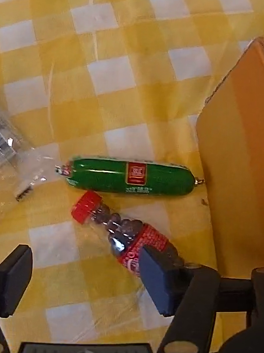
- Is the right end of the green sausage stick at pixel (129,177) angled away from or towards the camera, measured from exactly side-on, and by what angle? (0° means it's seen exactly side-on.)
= 4 degrees away
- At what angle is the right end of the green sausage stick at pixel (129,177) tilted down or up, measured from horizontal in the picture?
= 5 degrees down
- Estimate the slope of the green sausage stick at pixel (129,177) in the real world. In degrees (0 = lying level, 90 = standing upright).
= 1 degree
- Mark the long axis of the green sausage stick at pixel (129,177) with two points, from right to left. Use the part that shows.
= (203,183) and (55,170)
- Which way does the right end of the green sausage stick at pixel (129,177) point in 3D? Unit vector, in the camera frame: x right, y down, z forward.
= [0.99, 0.09, 0.08]
